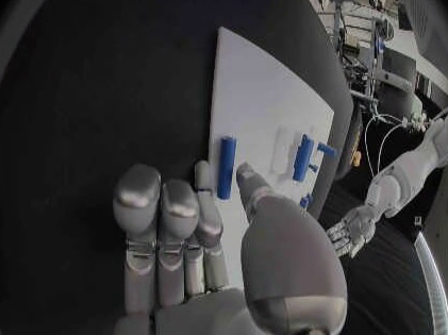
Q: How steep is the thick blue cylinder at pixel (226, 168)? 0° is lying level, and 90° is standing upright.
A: 1 deg.
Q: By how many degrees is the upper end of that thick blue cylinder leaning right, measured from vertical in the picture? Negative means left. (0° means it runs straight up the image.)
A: 6
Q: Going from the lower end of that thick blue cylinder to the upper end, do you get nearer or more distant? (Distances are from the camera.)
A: Nearer.
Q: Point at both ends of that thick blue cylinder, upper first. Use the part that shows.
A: (229, 136) and (223, 199)
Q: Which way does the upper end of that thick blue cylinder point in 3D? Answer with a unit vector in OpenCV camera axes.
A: [0.11, -0.94, -0.33]
